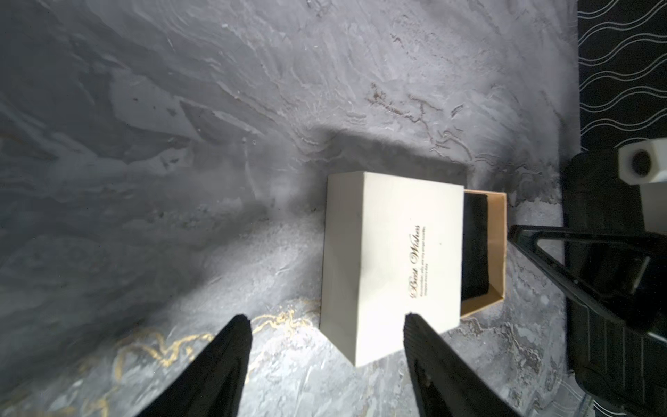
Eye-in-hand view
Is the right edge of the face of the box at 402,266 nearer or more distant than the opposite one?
more distant
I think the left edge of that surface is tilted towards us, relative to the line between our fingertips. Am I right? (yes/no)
yes
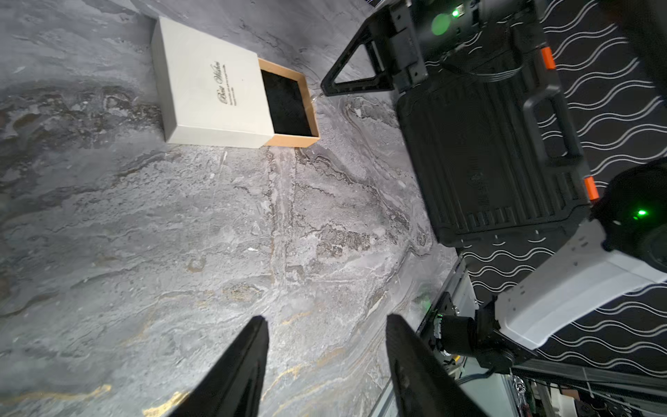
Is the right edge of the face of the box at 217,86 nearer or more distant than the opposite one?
more distant
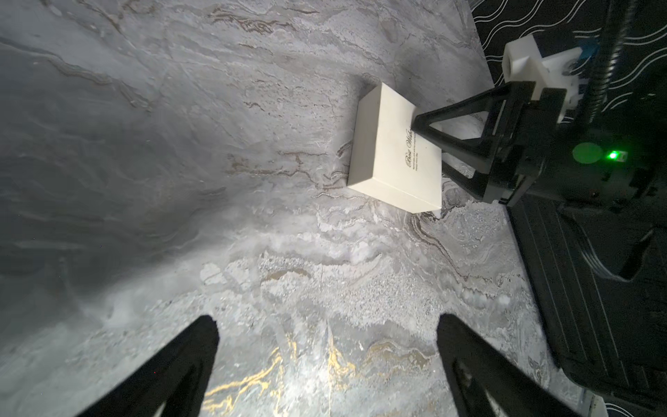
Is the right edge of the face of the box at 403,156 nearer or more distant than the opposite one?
more distant
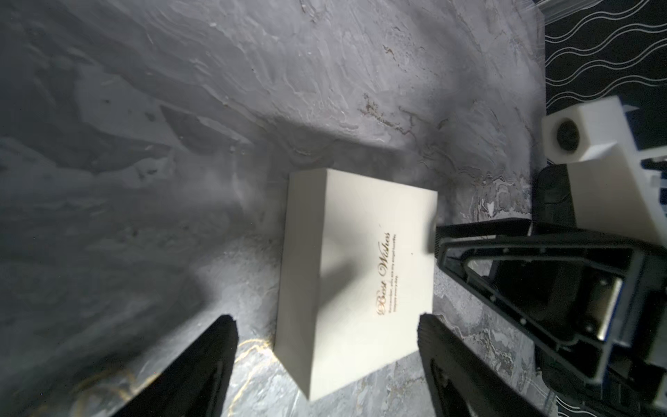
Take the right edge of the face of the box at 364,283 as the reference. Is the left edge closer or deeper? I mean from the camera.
closer
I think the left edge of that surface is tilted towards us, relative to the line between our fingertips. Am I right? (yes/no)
yes
